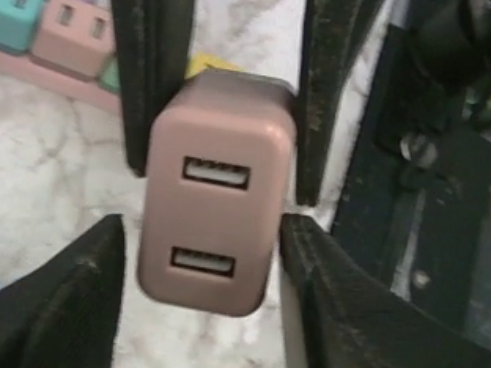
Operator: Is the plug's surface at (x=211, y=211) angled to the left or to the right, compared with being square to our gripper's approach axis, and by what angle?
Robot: left by 7°
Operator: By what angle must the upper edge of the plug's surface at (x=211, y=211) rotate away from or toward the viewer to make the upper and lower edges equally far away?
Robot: turn it away from the viewer by 22°
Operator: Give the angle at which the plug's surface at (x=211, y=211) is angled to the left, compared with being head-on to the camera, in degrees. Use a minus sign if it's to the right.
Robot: 7
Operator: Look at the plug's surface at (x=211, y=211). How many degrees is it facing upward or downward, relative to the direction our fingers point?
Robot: up by 34°
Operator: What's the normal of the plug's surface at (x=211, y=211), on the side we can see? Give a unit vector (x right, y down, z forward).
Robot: x=-0.07, y=0.33, z=-0.94
